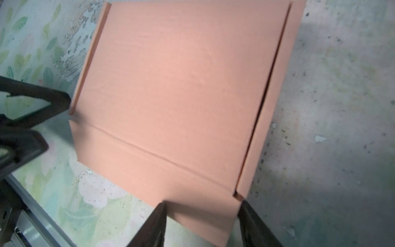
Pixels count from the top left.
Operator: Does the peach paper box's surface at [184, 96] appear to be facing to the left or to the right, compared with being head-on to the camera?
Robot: left
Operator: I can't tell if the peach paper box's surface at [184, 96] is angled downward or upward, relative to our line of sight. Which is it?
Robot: up
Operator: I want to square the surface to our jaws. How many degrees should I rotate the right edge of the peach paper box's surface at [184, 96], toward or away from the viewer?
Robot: turn it away from the viewer by 19 degrees
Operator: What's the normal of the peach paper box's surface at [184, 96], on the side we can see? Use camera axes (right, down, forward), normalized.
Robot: [-0.34, -0.16, -0.93]
